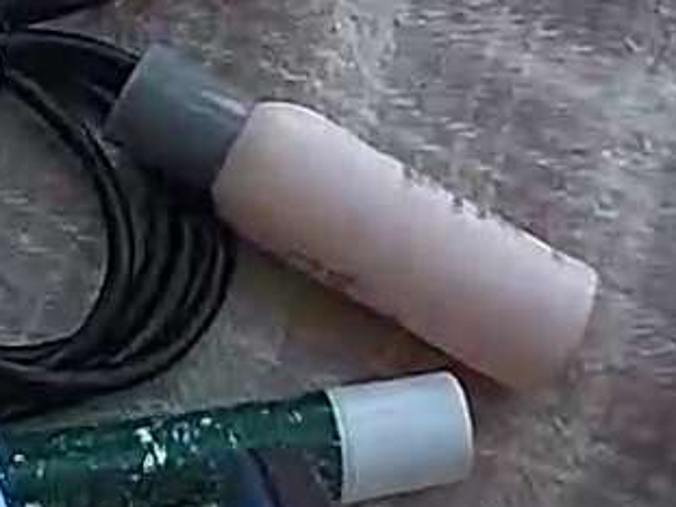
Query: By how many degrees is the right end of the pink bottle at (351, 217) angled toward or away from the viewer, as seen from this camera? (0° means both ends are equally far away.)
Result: 2 deg away
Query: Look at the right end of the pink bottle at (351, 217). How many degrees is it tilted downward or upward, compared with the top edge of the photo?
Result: 30 deg down
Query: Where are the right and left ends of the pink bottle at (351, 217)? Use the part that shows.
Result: (575, 351) and (124, 85)
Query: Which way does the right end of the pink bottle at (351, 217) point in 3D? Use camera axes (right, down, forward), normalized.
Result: (0.86, 0.50, 0.04)
